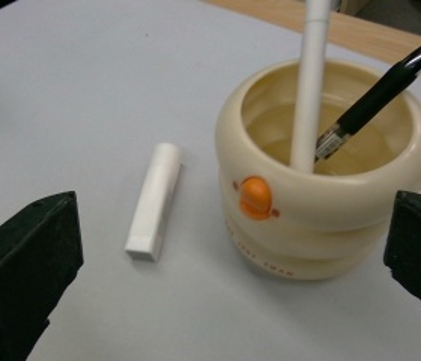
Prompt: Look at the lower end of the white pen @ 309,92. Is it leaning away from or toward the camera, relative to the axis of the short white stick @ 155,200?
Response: away from the camera

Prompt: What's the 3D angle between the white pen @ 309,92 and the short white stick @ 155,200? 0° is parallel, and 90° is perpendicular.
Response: 33°

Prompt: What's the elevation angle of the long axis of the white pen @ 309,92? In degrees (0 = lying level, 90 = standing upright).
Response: 36°

